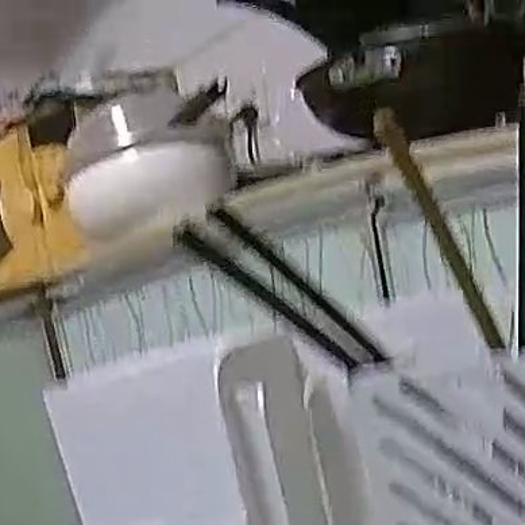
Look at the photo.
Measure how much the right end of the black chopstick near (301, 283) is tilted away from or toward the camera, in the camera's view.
0 degrees
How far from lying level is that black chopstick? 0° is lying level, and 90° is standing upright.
56 degrees
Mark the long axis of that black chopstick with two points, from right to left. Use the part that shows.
(386, 364) and (213, 207)
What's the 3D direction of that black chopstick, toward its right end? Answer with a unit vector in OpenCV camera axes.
x=0.71, y=0.70, z=-0.06
